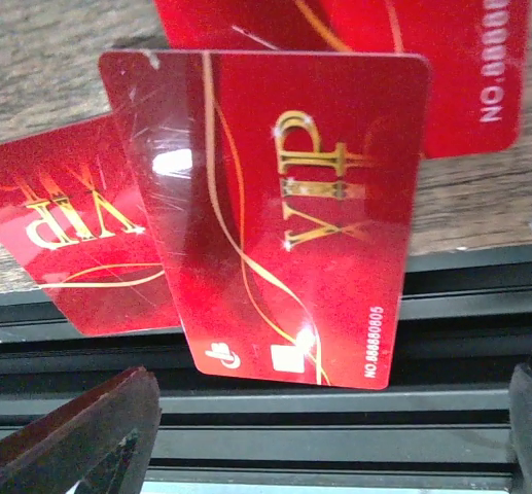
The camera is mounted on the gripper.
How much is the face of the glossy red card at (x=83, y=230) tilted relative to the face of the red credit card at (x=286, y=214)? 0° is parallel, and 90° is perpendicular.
0 degrees

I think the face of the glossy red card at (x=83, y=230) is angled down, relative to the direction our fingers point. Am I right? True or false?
true

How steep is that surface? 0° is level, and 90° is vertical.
1 degree

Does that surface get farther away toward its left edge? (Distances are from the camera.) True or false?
true

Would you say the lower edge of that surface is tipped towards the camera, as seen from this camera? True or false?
false

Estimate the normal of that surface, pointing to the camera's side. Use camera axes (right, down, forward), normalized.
[-0.23, 0.59, -0.77]

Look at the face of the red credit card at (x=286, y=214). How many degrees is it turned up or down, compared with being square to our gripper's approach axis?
11 degrees down

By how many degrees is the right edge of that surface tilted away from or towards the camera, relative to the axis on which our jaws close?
6 degrees towards

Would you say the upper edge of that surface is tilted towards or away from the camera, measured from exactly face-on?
towards

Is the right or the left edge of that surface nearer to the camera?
right

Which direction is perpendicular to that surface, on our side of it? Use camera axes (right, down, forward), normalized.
[-0.23, 0.59, -0.77]

